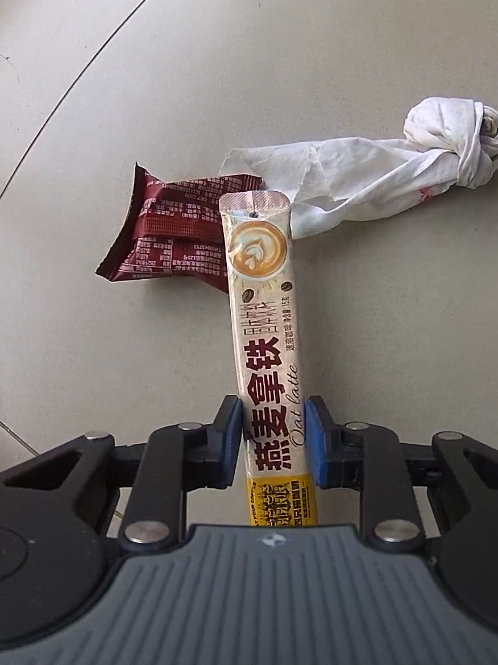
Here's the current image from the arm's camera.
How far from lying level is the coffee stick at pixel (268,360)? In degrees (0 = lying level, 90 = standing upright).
2°
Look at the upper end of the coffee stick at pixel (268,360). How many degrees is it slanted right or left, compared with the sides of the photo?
left by 6°
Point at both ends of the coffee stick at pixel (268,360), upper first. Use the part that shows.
(252,190) and (285,528)
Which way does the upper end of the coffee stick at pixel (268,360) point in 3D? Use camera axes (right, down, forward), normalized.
[-0.09, -0.99, 0.06]
